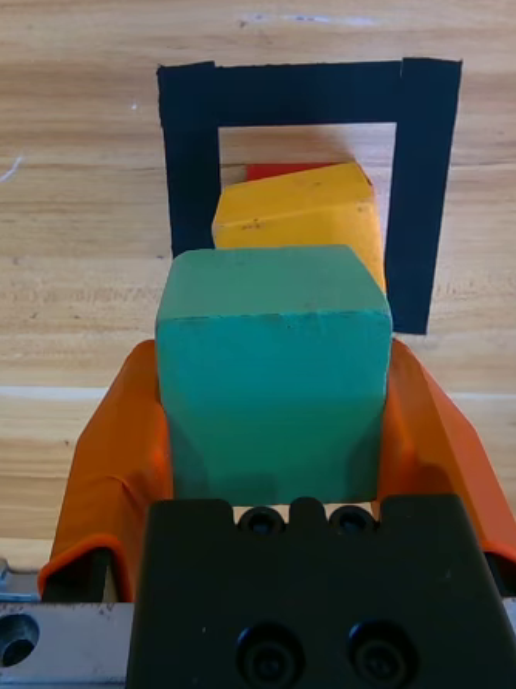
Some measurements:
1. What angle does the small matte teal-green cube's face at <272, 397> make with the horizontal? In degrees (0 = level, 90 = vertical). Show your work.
Normal (right, down, forward): (0.03, 0.41, -0.91)
Up: (-0.02, 0.46, -0.89)
Result: 5°
